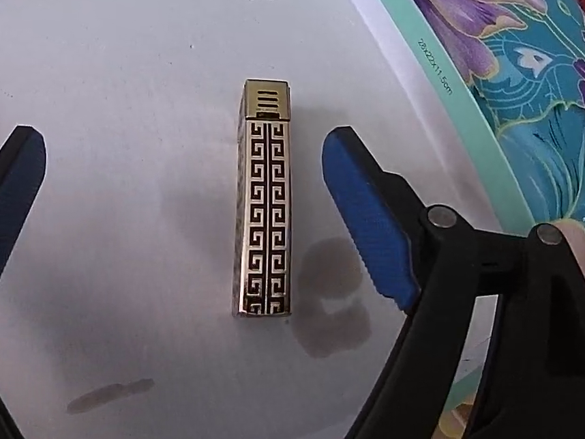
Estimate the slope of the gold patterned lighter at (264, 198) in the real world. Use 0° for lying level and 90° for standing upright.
1°
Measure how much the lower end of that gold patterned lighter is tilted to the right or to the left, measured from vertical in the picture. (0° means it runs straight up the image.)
0°
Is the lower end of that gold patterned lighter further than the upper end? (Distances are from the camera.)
No
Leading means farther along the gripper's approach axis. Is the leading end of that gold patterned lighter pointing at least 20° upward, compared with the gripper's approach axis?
Yes
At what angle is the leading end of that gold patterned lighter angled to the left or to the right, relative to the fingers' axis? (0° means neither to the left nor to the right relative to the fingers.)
To the right by 6°
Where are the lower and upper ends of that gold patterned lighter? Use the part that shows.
(261, 315) and (262, 79)
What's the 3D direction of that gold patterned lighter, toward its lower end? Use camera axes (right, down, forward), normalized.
(0.04, 0.98, -0.21)
